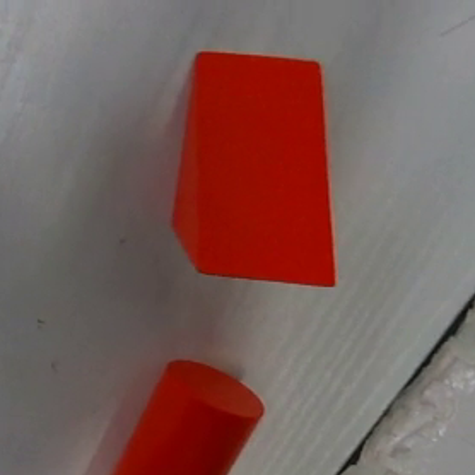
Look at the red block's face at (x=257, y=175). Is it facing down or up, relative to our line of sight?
Up
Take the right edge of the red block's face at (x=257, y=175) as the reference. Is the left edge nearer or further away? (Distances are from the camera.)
Nearer
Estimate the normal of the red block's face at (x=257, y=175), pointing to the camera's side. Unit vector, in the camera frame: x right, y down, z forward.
(0.24, -0.51, -0.83)
